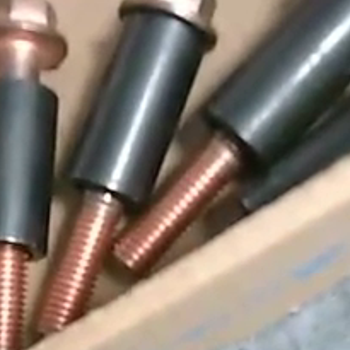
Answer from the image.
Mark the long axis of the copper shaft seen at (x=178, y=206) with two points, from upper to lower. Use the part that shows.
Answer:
(x=235, y=144) and (x=124, y=265)
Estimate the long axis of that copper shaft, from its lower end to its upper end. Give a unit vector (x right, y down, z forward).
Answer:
(0.68, -0.73, 0.10)
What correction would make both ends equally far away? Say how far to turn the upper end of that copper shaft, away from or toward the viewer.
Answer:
Turn it toward the viewer by 4 degrees
